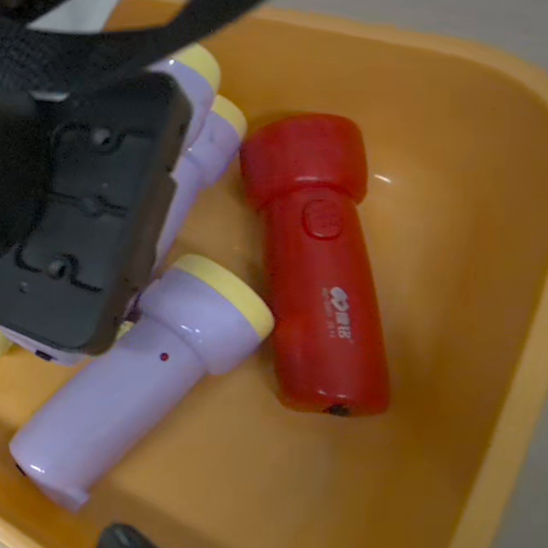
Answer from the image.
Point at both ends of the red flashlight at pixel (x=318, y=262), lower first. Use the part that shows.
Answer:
(x=337, y=415) and (x=300, y=116)
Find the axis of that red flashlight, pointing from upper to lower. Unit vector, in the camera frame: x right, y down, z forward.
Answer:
(0.07, 0.95, -0.30)
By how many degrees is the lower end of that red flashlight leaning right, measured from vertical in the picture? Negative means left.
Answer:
7
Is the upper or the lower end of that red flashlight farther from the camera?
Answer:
upper
